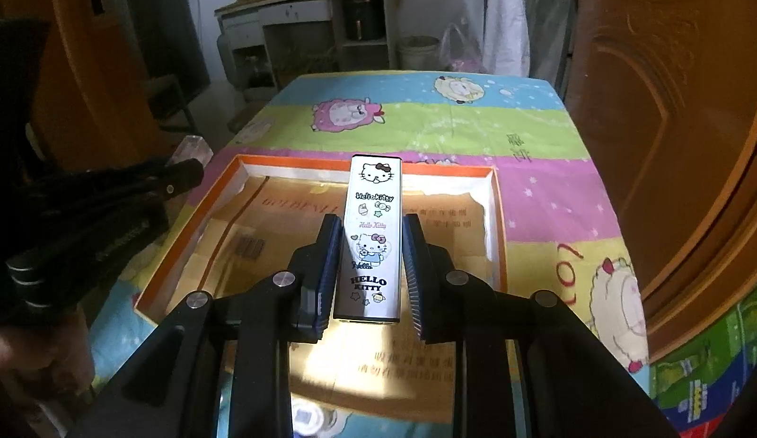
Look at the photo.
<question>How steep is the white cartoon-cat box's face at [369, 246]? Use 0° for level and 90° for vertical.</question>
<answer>15°</answer>
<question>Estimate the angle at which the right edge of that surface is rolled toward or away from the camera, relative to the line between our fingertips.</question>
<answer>3° toward</answer>
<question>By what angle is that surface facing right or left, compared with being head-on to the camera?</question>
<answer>3° left</answer>
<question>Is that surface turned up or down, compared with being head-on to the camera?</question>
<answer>Up</answer>
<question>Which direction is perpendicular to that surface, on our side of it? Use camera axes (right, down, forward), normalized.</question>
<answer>(-0.03, -0.43, -0.90)</answer>
